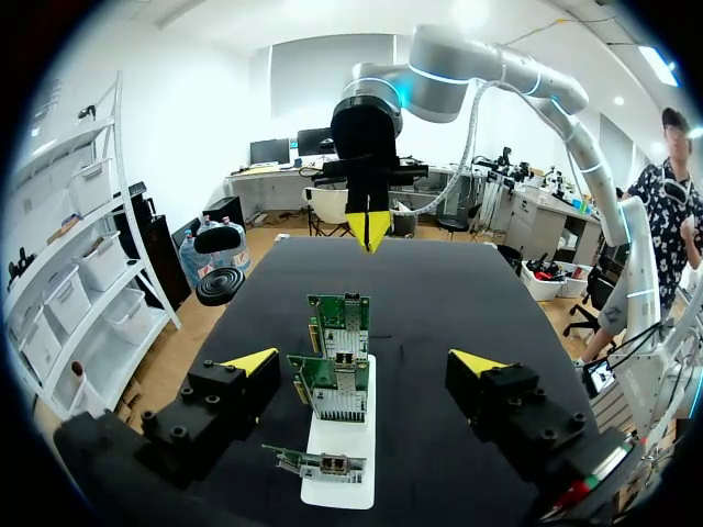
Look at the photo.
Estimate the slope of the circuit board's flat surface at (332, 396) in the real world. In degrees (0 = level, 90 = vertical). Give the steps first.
Normal (right, down, forward): x=-0.09, y=0.46, z=-0.88
Up: x=-0.02, y=-0.85, z=-0.52
Result: 86°.
